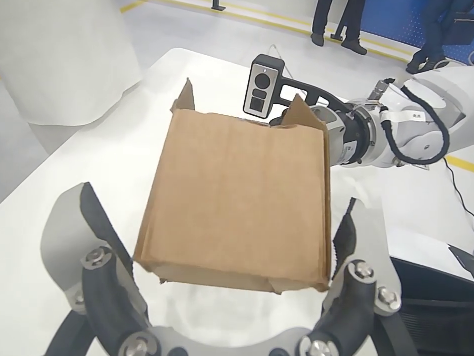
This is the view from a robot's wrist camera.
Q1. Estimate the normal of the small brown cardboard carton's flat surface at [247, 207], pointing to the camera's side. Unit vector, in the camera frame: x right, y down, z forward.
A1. [0.07, -0.42, -0.90]

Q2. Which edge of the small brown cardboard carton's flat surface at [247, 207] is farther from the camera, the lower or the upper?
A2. Upper.

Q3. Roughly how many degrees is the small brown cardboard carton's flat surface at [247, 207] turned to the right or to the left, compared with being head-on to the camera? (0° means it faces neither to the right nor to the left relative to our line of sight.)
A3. 7° right.

